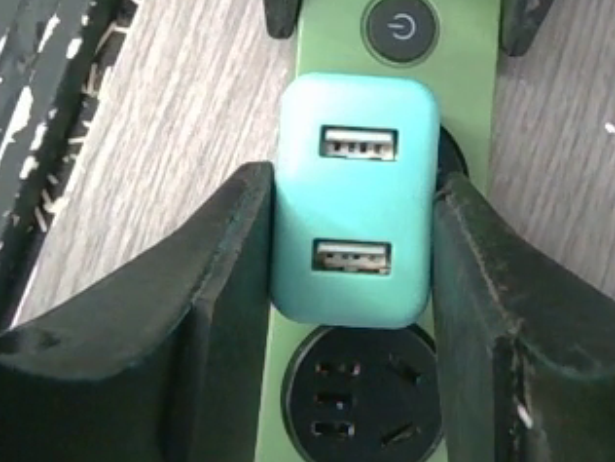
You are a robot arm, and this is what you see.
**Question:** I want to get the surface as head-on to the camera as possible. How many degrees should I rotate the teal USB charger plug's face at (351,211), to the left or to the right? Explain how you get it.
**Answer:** Normal (right, down, forward): [-0.05, 0.07, -1.00]
Result: 0 degrees

